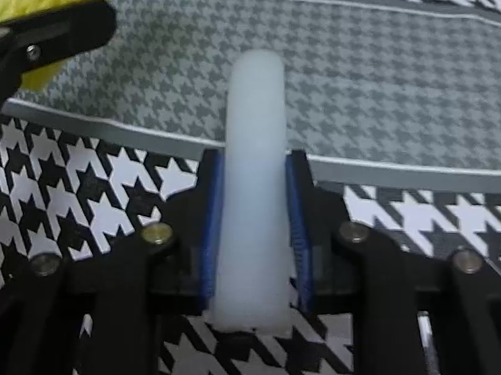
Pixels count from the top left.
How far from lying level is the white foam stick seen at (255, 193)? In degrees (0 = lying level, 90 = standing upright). 0 degrees
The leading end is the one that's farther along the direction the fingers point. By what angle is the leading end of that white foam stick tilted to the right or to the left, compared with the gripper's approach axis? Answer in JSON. {"direction": "right", "degrees": 1}
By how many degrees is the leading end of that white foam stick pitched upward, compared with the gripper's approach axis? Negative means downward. 33
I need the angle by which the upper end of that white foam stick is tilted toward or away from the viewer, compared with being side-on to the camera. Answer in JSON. {"direction": "away", "degrees": 26}
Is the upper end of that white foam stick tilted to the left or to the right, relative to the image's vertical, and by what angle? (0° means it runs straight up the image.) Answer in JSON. {"direction": "right", "degrees": 1}
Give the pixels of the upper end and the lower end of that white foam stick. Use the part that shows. (256, 50) and (253, 333)
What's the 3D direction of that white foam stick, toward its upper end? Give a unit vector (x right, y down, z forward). [0.02, -0.92, 0.40]
